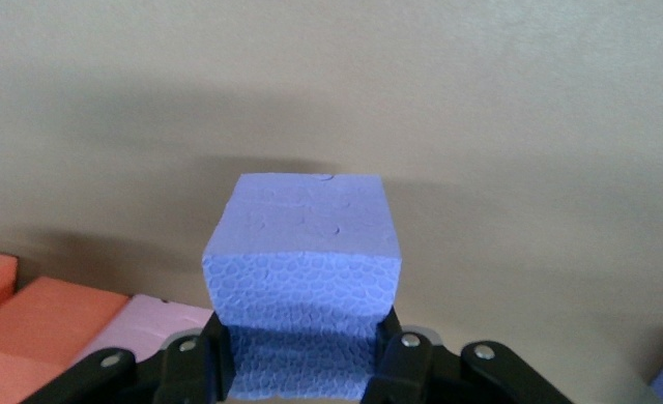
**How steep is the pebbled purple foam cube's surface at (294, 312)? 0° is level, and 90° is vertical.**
7 degrees.

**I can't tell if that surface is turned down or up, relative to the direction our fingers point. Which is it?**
Down.

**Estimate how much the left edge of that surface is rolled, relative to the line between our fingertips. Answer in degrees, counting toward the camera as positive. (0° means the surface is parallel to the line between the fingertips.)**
0

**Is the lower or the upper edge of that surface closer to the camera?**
Upper.

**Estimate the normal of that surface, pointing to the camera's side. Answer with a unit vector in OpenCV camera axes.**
[0.00, 0.45, -0.89]

